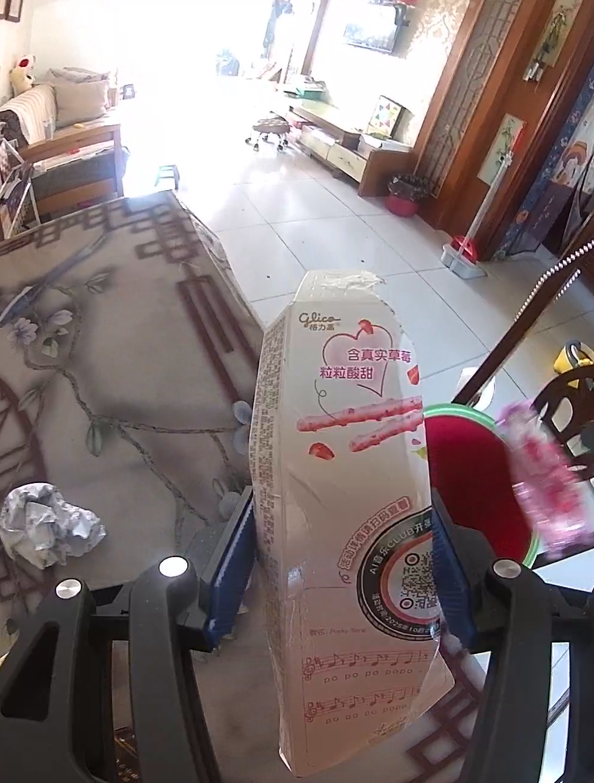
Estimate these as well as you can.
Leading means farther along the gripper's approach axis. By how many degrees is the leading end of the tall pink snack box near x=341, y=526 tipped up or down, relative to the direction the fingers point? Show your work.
Ends: upper x=332, y=270; lower x=351, y=776
Axis, lower to upper (right, down, forward): [-0.01, -0.97, 0.23]
Fingers: [0.10, -0.23, 0.97]
Result: Up by 64 degrees.

